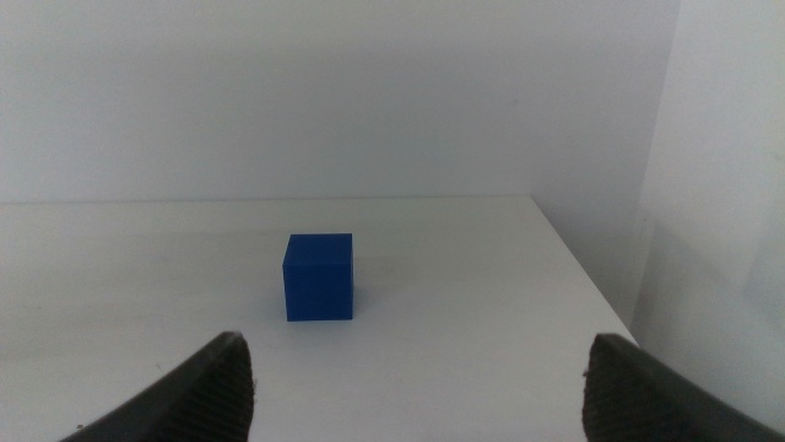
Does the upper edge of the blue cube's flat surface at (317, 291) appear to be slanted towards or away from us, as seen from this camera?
Towards us.
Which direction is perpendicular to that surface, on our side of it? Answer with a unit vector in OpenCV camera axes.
(0.09, 0.45, -0.89)
